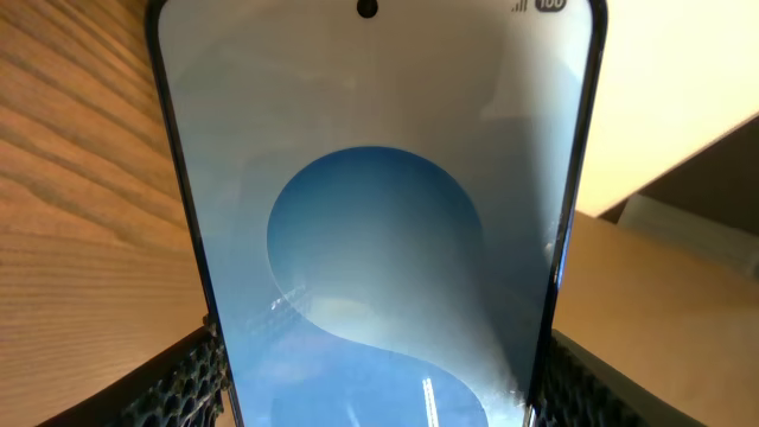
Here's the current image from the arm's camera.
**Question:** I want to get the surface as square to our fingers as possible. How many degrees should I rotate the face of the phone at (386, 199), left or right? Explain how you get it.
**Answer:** Normal (right, down, forward): [-0.06, 0.33, -0.94]
Fingers: [0.01, -0.44, 0.90]
Result: Turn it 3 deg right.

